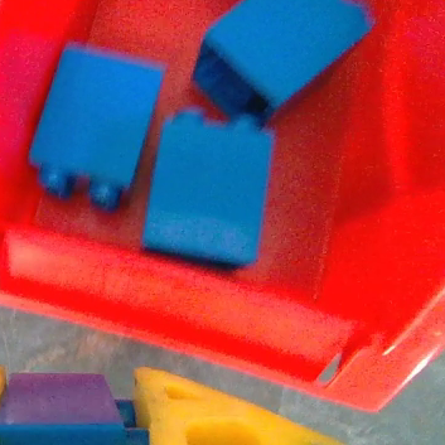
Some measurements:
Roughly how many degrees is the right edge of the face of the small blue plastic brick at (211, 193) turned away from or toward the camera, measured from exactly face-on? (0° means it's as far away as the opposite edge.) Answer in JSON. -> {"direction": "away", "degrees": 9}
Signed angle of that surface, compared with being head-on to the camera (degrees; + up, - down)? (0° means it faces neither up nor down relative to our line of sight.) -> 13
